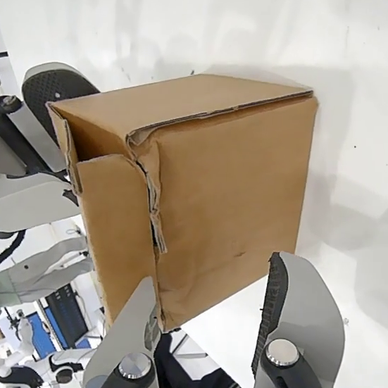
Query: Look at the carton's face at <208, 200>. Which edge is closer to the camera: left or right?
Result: the left edge
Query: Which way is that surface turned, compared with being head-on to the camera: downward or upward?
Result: downward
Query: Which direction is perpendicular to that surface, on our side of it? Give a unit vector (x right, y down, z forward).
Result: [0.49, 0.35, -0.80]
